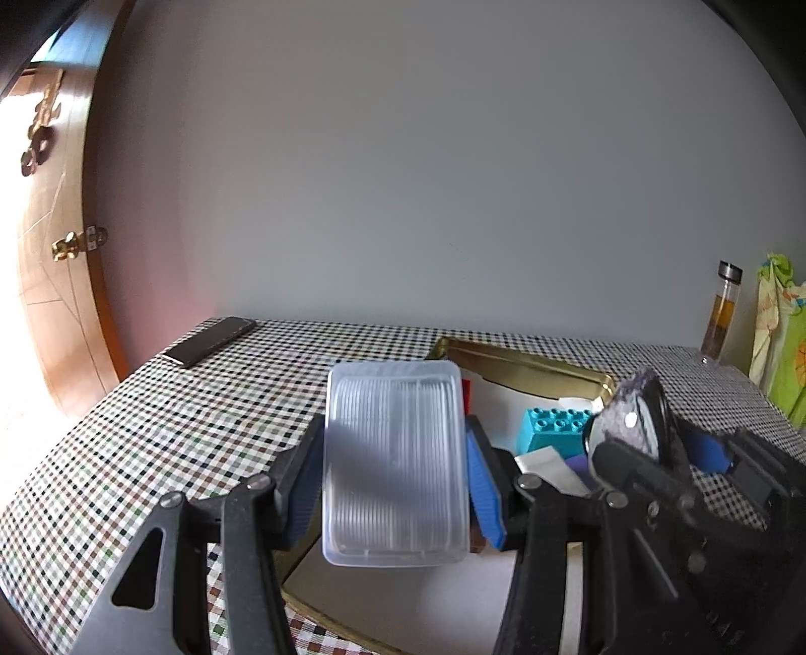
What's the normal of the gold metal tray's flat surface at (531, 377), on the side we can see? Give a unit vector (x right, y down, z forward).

x=-0.41, y=0.29, z=-0.86

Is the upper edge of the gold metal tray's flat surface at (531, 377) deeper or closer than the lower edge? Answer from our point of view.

closer

